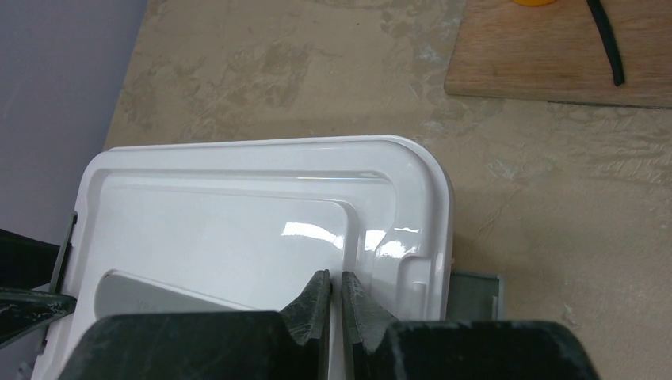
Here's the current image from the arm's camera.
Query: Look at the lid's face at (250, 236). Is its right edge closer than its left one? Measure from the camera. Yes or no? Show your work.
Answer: Normal (right, down, forward): (-0.49, -0.23, -0.84)
Result: yes
